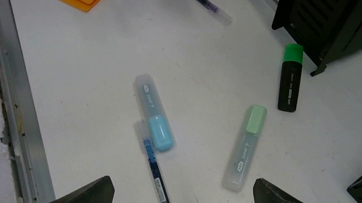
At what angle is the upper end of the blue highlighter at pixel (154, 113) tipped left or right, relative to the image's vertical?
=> left by 18°
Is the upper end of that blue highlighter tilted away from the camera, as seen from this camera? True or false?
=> true
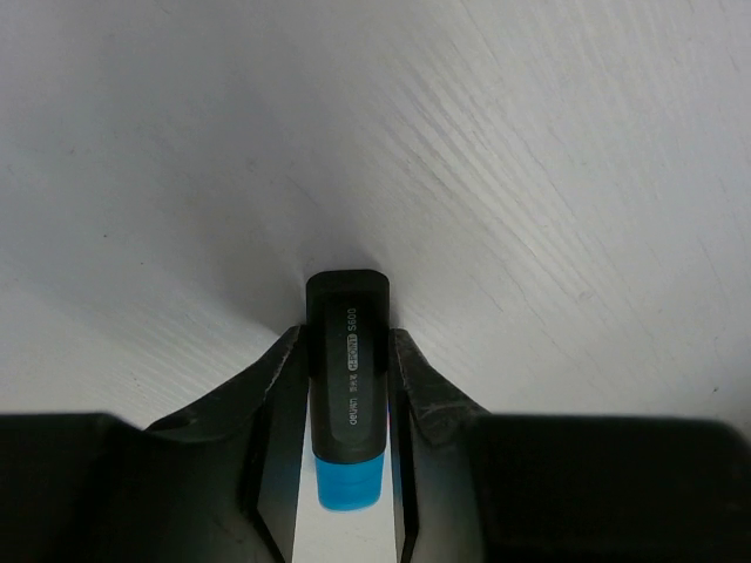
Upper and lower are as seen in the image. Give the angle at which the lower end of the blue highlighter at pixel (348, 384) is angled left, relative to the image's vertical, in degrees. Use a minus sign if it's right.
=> 2
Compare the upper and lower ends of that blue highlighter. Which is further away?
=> lower
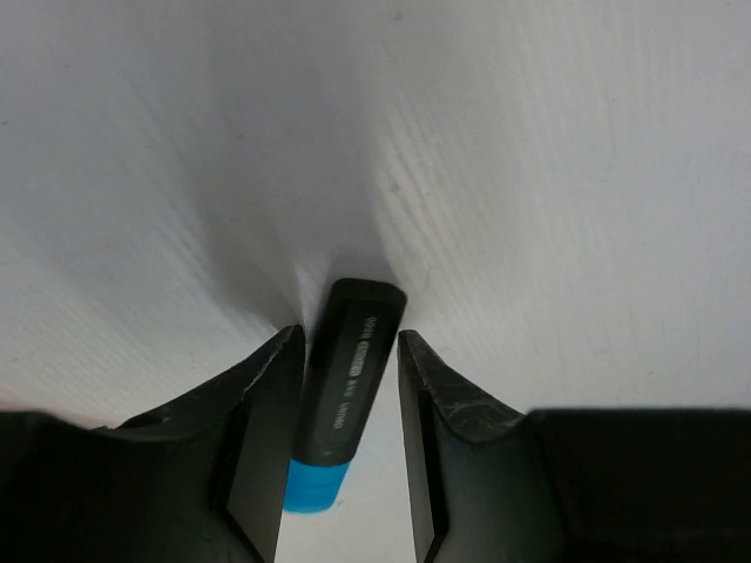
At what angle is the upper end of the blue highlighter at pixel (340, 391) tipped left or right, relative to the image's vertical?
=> right by 14°
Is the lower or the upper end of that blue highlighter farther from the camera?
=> lower
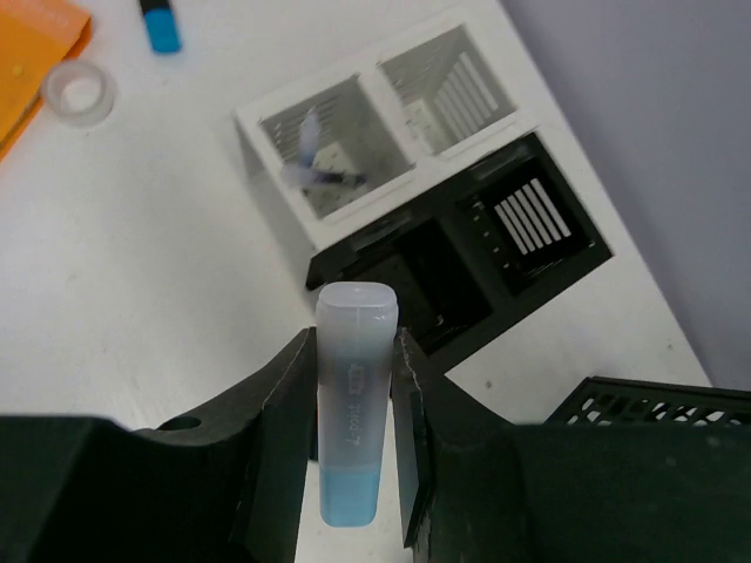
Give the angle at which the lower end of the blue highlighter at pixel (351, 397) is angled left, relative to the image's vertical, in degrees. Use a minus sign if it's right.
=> 3
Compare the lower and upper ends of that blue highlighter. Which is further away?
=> lower
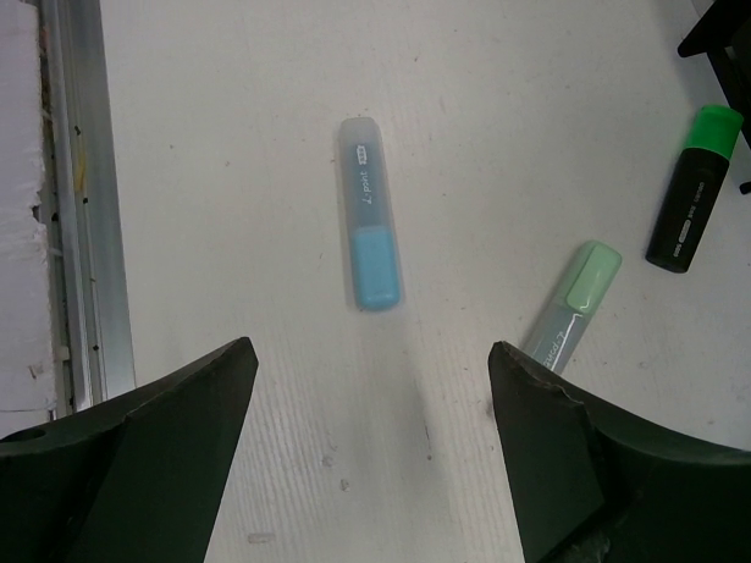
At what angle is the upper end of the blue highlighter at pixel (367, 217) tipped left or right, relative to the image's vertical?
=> left by 8°
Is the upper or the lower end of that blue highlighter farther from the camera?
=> upper
